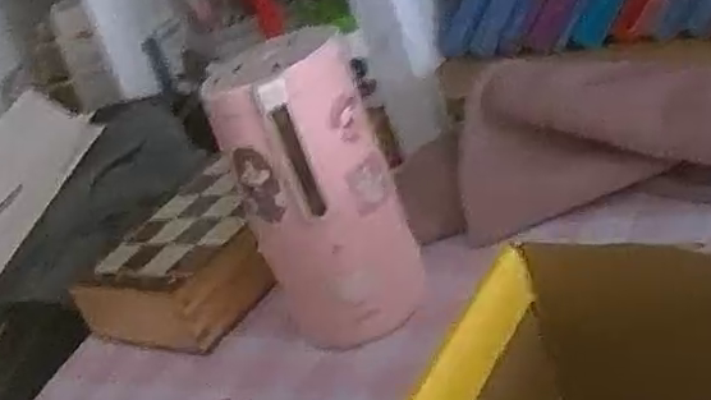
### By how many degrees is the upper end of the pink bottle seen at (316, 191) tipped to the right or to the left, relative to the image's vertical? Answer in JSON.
{"direction": "left", "degrees": 21}

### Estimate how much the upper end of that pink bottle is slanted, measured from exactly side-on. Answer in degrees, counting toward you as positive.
22

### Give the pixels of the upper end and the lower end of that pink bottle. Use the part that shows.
(264, 42) and (376, 338)

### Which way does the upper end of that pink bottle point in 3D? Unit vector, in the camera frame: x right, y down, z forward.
(-0.34, -0.86, -0.39)

